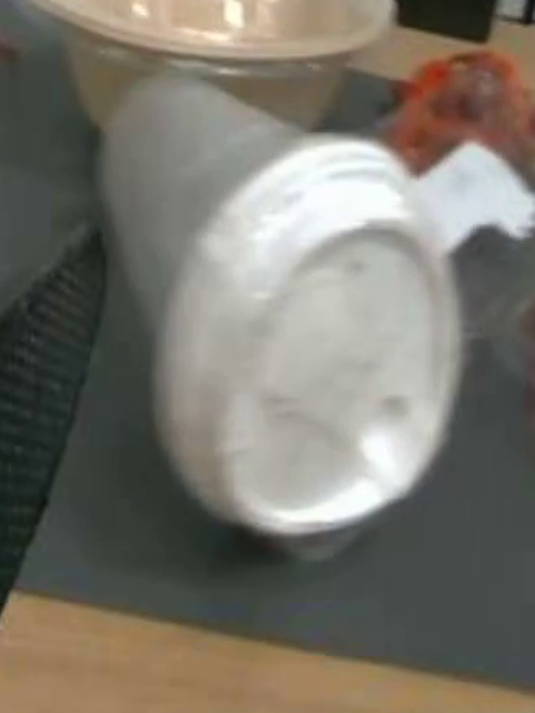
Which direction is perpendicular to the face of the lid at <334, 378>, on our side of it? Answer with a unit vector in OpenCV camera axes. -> (0.42, 0.44, -0.80)
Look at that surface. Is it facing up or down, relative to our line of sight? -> down
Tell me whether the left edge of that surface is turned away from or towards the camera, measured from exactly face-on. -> towards
